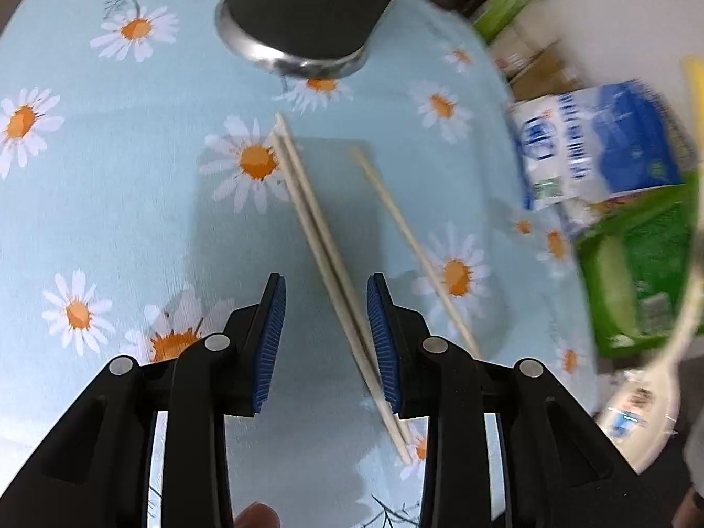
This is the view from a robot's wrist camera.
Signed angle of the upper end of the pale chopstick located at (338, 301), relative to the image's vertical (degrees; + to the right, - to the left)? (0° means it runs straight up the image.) -22
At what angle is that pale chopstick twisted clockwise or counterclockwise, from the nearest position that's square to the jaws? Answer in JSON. {"direction": "CCW", "degrees": 25}
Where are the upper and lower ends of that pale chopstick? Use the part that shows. (272, 132) and (407, 464)
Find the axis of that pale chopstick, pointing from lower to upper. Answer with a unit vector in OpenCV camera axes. (-0.38, -0.92, 0.04)
